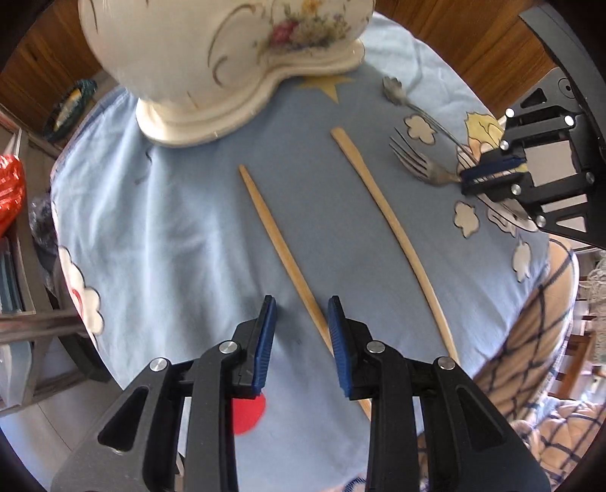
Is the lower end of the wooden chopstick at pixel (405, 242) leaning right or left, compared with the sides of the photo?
Right

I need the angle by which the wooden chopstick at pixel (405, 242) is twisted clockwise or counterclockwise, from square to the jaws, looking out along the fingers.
31 degrees counterclockwise

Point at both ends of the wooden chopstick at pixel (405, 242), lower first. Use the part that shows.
(456, 366) and (333, 128)

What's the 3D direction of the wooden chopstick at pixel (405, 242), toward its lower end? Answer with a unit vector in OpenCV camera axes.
(0.48, 0.87, -0.08)

